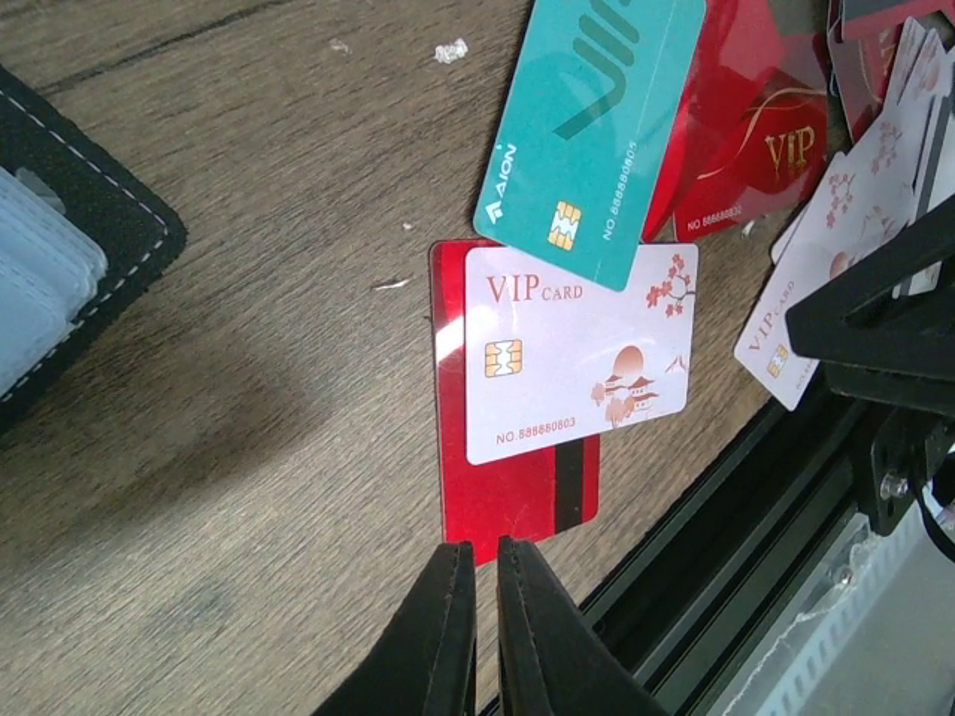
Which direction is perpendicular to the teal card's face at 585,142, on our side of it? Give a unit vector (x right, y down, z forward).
(0.54, 0.17, -0.82)

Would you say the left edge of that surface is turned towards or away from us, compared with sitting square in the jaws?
towards us

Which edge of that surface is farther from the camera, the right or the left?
the right edge

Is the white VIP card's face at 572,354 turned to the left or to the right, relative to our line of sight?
to the right

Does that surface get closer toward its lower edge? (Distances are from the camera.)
no

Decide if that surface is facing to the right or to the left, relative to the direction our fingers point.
to the right

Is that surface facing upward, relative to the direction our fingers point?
yes

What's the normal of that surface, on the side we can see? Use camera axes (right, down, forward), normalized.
(0.55, 0.18, -0.82)

